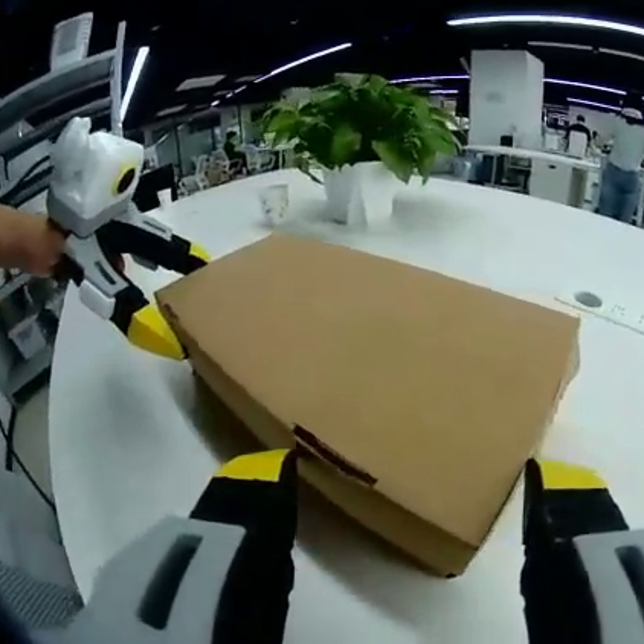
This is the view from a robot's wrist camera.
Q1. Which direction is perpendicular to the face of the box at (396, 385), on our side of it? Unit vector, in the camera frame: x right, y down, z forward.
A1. (-0.17, -0.81, -0.56)

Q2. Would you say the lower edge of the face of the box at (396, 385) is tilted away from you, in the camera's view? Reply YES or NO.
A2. NO

